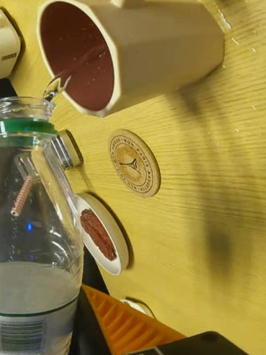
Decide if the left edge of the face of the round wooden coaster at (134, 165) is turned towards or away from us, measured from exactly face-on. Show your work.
Normal (right, down, forward): (-0.78, 0.43, -0.45)
Result: Away from us.
